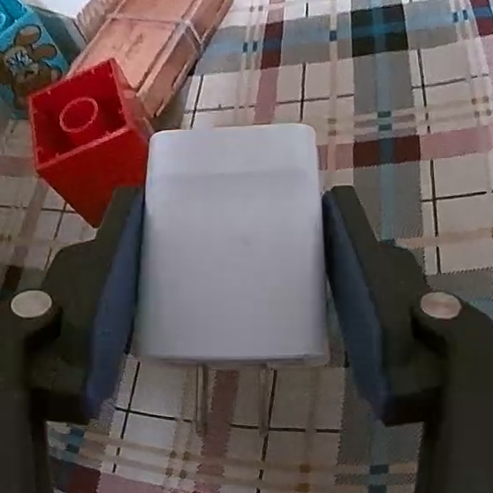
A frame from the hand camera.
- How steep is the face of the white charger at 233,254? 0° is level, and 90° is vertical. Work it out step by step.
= Normal (right, down, forward): (-0.09, -0.27, -0.96)
Up: (-0.28, -0.41, -0.87)
Result: 15°
